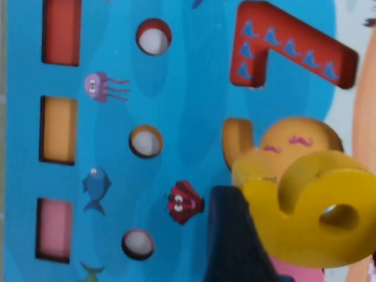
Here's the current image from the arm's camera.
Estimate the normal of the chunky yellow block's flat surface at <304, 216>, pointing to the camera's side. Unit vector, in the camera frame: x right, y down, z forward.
[0.07, 0.33, -0.94]
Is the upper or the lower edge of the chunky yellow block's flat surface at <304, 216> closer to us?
upper
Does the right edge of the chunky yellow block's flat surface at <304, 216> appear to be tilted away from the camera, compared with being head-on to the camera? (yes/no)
yes
